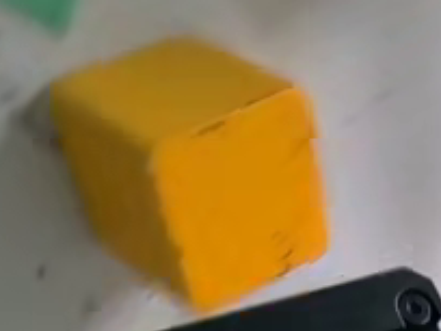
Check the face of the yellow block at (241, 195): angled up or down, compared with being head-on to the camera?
Down
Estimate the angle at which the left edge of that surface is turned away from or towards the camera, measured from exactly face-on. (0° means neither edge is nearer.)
31° towards
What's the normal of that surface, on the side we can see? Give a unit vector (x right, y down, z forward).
[0.47, 0.31, -0.82]
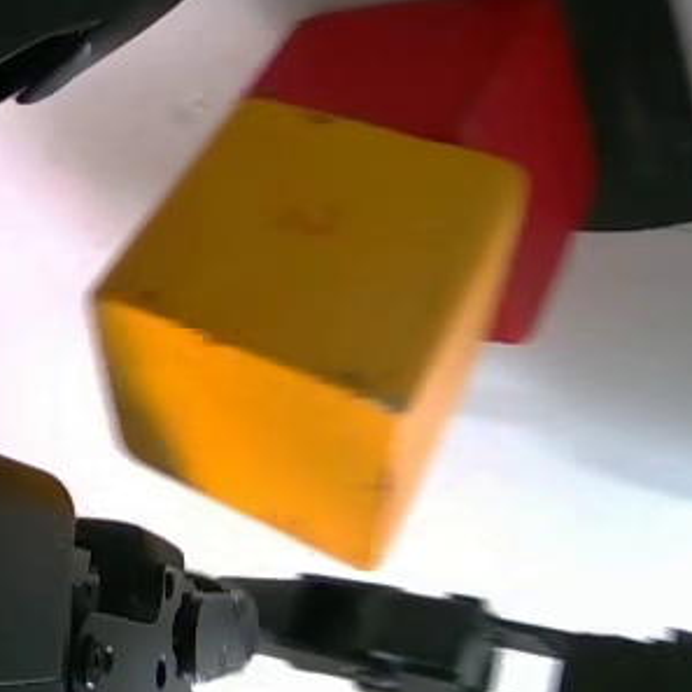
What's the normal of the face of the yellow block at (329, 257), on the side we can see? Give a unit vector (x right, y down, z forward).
[-0.02, -0.58, -0.81]
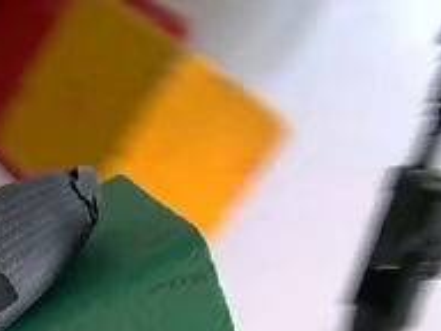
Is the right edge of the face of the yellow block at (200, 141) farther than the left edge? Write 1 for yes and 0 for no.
1
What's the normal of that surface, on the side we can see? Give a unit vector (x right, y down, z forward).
[0.57, 0.39, -0.72]
